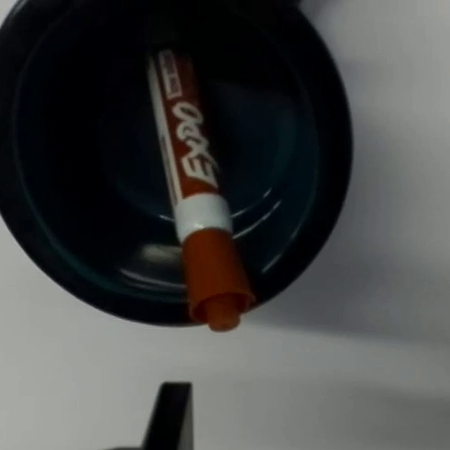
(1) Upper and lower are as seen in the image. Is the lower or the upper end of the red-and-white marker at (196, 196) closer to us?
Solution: Lower
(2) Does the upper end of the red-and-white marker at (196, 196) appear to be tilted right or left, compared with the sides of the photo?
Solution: Left
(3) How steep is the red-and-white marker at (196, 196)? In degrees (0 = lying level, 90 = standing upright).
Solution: 46 degrees
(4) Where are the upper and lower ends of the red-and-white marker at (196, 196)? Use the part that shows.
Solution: (163, 49) and (226, 330)
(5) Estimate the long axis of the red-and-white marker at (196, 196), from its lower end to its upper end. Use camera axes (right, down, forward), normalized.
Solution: (-0.20, -0.81, 0.56)
